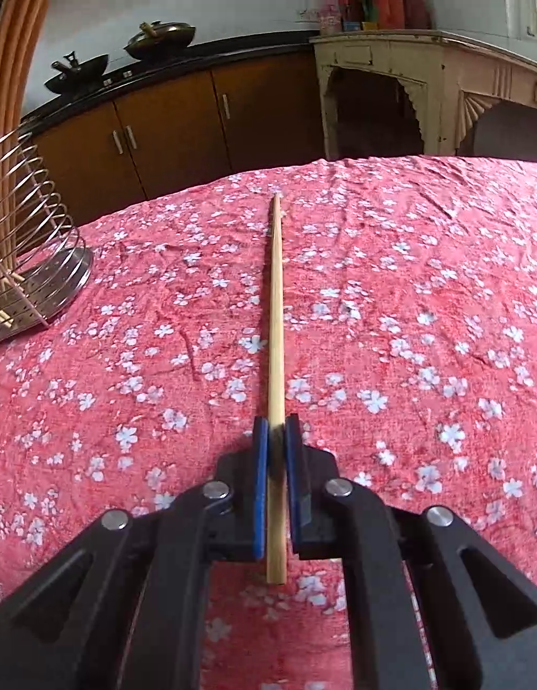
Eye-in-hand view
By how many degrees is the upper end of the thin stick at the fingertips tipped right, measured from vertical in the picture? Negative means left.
0
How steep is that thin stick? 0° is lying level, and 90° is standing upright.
0 degrees
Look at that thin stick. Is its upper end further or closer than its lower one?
Further
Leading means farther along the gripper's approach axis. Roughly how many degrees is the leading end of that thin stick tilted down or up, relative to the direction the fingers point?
Up by 37 degrees
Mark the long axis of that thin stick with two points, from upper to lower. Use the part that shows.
(x=276, y=193) and (x=275, y=584)
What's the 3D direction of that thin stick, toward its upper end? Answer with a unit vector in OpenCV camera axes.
[0.02, -0.78, 0.62]
